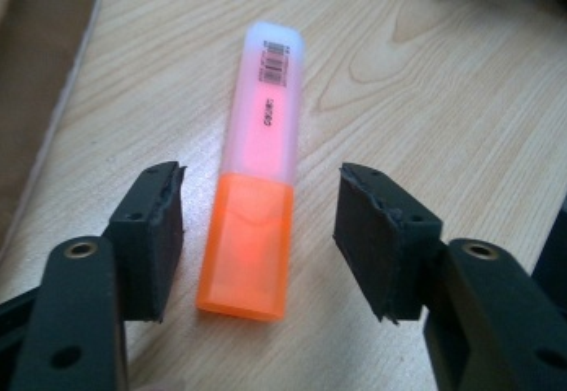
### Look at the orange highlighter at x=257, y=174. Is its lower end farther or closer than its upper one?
Closer.

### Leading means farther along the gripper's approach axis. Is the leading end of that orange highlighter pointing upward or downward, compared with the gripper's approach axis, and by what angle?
43° upward.

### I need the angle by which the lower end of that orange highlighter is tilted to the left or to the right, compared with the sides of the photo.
7° to the left.

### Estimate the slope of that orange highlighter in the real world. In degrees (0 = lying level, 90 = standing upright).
1°.

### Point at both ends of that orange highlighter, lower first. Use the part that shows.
x=238, y=317 and x=276, y=23

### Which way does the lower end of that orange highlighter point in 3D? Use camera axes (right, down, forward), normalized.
(-0.07, 0.86, -0.50)

